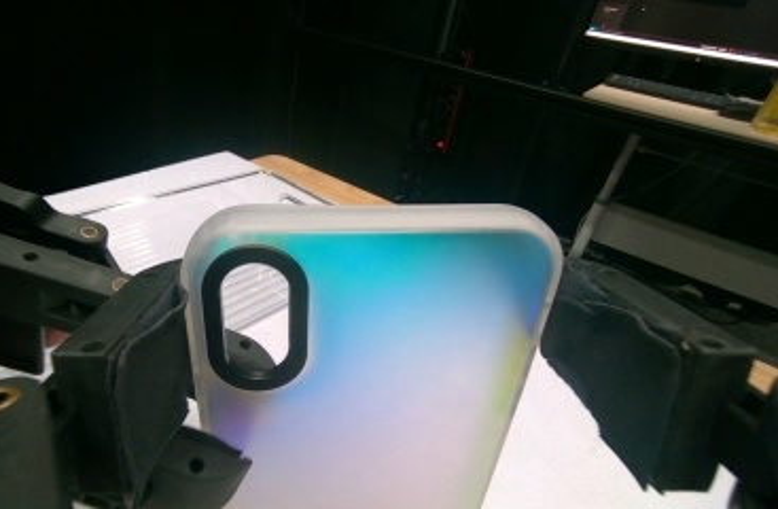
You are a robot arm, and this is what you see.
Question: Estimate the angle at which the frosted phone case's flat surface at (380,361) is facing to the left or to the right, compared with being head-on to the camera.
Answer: 12 deg to the right

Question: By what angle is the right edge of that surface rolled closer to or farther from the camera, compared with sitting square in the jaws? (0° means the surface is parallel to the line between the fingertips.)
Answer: 4 deg farther from the camera

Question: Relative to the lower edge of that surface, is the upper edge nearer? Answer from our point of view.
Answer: Yes

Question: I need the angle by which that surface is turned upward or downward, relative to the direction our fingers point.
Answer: 4 deg downward

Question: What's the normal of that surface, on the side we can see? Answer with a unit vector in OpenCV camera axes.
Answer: x=0.19, y=0.38, z=-0.91

